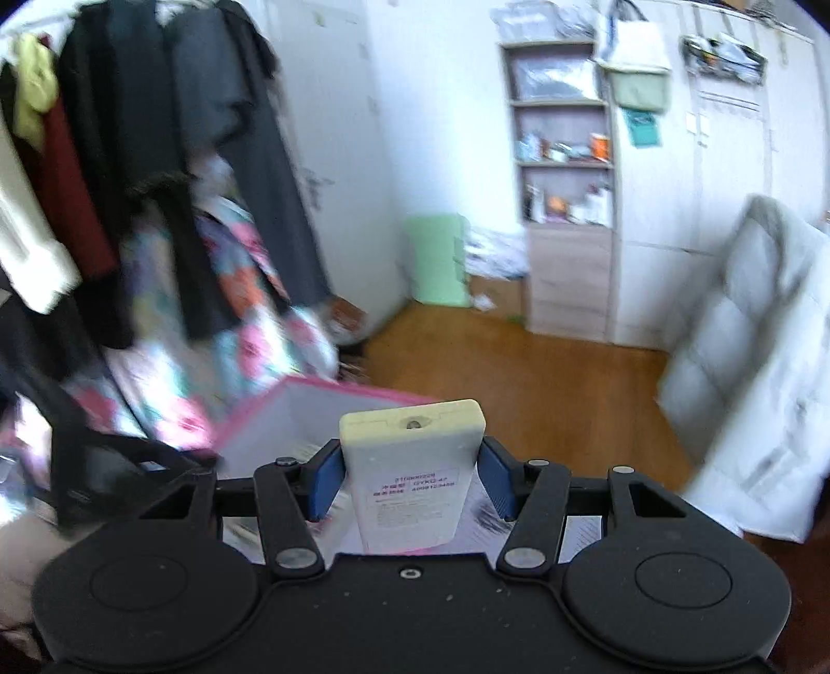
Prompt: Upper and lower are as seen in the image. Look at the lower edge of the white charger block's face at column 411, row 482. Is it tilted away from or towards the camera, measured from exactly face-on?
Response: Away from the camera

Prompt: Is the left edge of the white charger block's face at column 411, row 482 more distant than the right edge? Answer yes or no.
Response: No

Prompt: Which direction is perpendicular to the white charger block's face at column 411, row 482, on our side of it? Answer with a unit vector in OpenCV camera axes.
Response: x=0.17, y=0.48, z=-0.86

